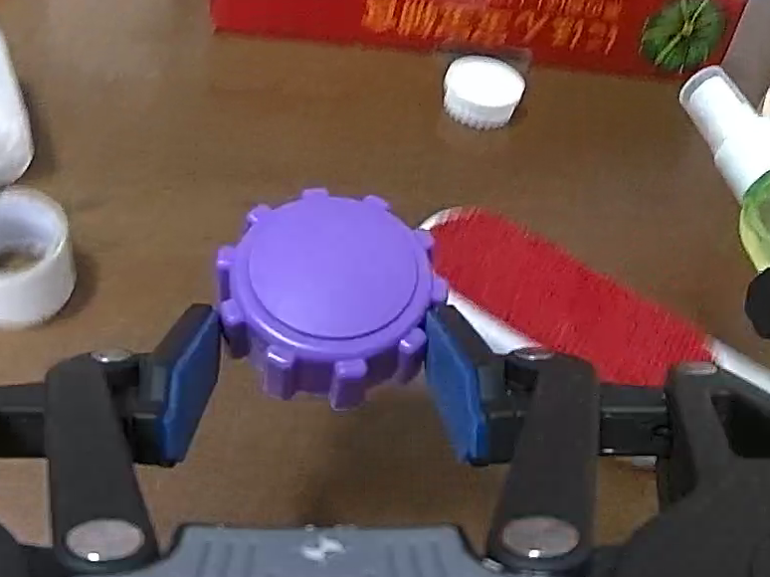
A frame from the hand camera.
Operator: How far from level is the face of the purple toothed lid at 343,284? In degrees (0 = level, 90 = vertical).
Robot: 8°
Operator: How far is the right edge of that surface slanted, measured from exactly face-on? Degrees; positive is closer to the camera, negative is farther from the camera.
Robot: -4
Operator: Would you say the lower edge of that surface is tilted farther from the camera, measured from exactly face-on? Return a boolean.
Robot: false
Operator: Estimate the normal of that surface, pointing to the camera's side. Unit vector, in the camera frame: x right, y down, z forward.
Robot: [0.10, -0.56, -0.82]
